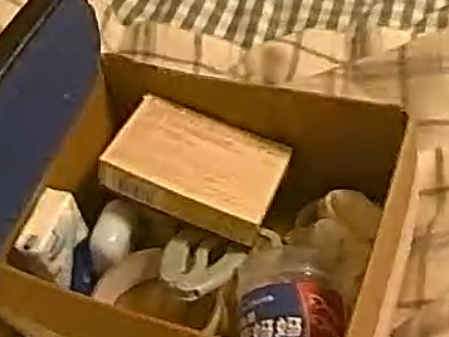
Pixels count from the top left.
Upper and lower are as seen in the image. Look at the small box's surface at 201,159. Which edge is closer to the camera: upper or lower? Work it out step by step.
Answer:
Normal (right, down, forward): x=0.12, y=-0.62, z=-0.77
Result: Lower.
